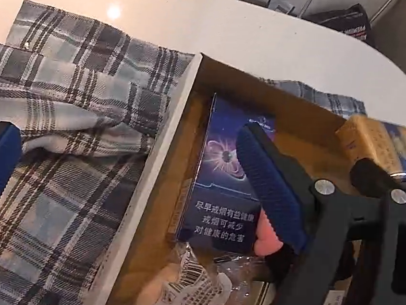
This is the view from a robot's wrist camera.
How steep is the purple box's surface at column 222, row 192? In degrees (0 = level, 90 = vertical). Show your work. Normal (right, down, forward): [0.38, -0.23, -0.90]
Up: [0.44, -0.30, -0.85]
Result: 6 deg
